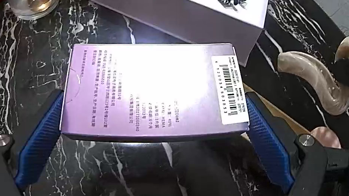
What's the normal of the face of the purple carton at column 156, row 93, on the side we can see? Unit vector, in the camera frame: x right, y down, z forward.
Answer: [0.11, -0.31, -0.94]
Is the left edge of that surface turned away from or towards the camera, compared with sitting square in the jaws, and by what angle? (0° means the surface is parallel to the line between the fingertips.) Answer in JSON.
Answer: {"direction": "none", "degrees": 0}
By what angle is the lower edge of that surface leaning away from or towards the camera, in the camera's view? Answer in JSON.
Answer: {"direction": "towards", "degrees": 19}
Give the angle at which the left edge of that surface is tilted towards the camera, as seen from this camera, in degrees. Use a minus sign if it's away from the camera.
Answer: 2
